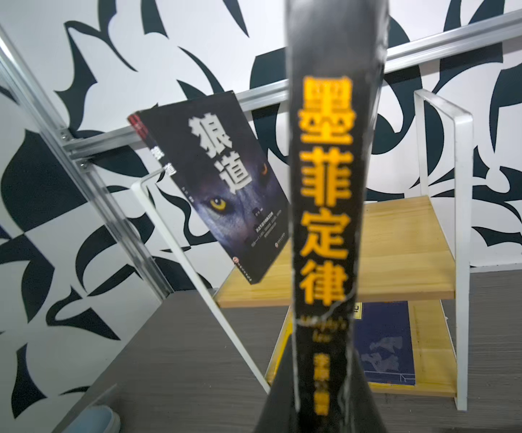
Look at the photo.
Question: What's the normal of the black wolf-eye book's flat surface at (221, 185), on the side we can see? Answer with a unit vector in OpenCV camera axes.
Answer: (0.70, -0.27, -0.66)

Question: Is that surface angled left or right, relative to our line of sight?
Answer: Right.

